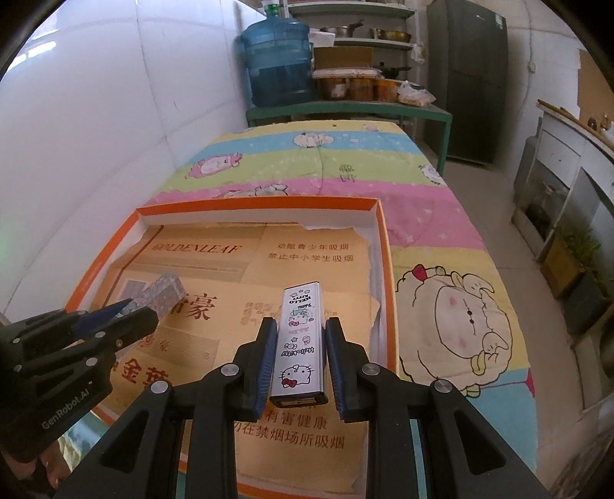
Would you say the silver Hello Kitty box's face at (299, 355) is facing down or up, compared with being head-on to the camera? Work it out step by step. Normal (right, down, forward): [-0.29, -0.83, -0.47]
Result: Up
